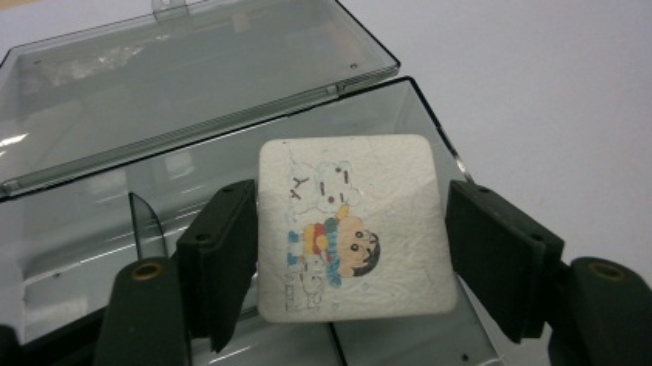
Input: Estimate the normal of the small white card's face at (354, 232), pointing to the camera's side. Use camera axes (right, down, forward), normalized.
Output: x=0.01, y=-0.28, z=-0.96
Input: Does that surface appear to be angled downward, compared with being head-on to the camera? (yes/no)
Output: no
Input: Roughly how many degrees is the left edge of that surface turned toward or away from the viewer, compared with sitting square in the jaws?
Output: 0 degrees
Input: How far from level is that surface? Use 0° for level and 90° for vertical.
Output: 8 degrees
